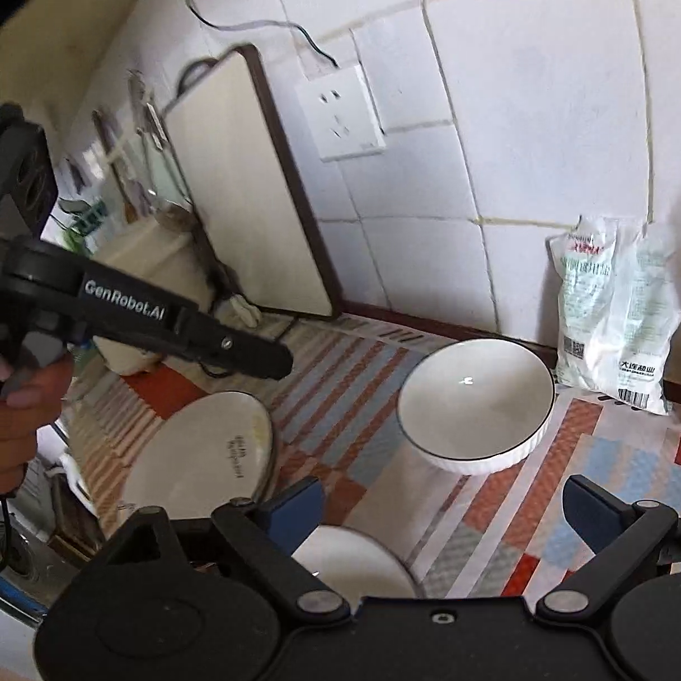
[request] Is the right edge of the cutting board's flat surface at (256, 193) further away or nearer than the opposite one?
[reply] nearer
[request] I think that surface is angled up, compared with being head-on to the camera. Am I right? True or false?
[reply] false
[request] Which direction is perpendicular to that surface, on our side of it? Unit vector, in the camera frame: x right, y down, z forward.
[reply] [-0.66, 0.57, -0.50]
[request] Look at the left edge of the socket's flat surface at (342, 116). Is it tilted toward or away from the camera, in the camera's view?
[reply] away
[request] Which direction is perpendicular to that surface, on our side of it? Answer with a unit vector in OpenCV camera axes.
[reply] [-0.62, 0.64, -0.46]
